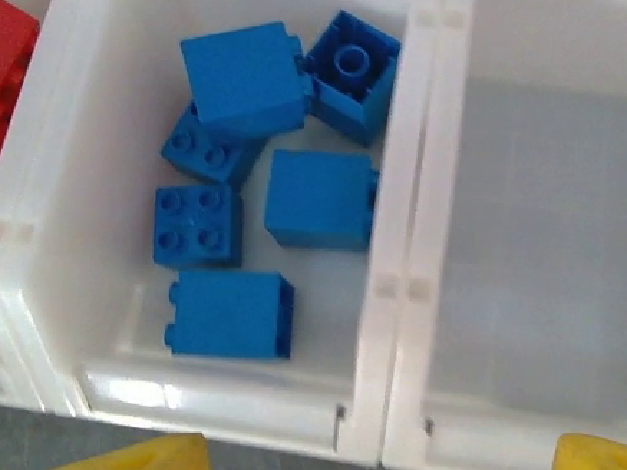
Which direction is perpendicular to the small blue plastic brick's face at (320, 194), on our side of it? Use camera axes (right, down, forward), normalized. x=-0.14, y=-0.24, z=-0.96
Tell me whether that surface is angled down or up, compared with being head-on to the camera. up
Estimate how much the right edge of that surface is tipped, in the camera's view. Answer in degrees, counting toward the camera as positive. 7
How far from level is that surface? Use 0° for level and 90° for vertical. 1 degree
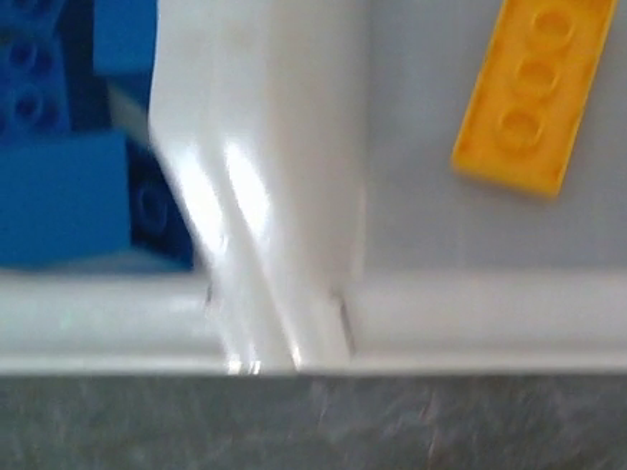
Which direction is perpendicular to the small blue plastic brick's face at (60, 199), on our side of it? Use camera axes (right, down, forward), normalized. x=-0.30, y=-0.24, z=-0.92
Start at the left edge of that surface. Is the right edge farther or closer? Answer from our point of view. closer
